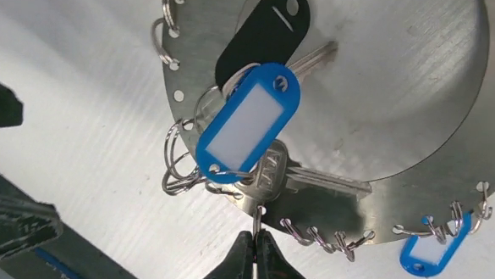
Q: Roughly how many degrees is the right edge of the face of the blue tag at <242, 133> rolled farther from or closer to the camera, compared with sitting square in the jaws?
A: farther by 14°
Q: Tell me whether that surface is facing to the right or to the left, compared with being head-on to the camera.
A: right
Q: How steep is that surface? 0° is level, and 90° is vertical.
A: 35°
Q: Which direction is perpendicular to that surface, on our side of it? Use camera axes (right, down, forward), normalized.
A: (0.21, 0.16, -0.96)
